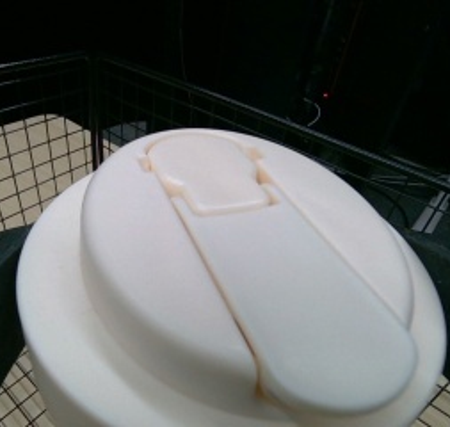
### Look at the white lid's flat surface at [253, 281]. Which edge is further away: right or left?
The right edge

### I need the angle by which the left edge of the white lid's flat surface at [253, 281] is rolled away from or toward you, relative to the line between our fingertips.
Toward me by 6°

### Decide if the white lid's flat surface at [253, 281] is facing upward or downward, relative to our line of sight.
Upward

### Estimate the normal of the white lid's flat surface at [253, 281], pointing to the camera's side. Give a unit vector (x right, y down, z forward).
(0.19, -0.73, -0.65)

